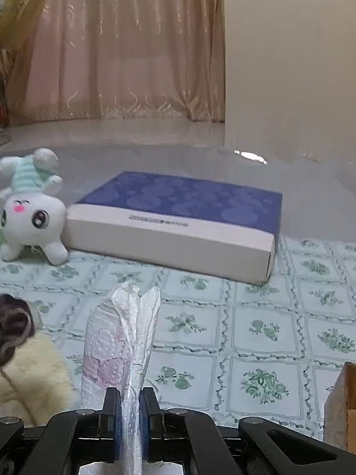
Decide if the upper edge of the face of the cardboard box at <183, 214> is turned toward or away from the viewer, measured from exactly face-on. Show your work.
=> Normal (right, down, forward): x=0.02, y=-0.89, z=-0.46
Result: away
